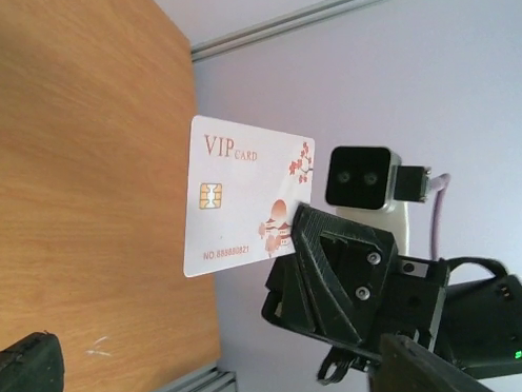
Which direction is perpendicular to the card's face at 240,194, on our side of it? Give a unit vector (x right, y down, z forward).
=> x=0.81, y=0.07, z=-0.58
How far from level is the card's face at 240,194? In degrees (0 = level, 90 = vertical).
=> 25 deg
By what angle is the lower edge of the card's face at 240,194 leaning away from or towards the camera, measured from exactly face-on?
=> 6 deg away
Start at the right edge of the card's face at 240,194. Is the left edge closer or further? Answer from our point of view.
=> closer
